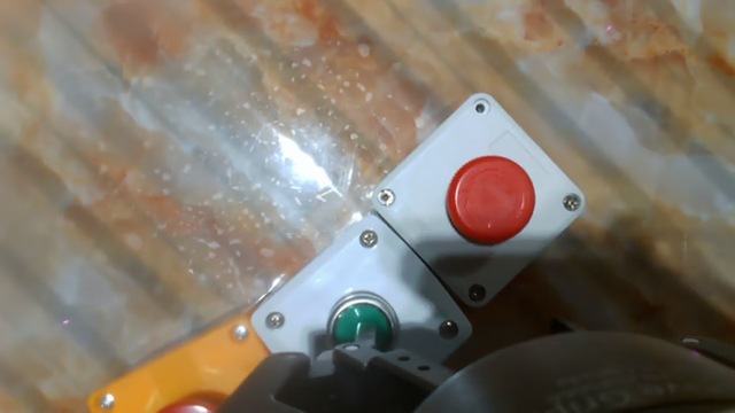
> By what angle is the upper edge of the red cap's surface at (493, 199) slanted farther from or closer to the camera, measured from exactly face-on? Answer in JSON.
{"direction": "none", "degrees": 0}
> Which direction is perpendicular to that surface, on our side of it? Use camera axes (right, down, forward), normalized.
[0.00, 0.01, -1.00]
